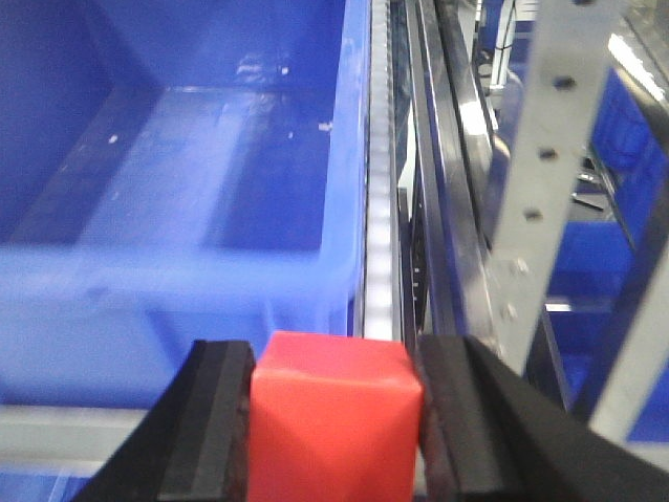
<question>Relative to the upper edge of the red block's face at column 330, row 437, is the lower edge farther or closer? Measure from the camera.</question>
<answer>farther</answer>
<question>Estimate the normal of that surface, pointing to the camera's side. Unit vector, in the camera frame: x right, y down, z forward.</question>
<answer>[-0.01, 0.24, -0.97]</answer>
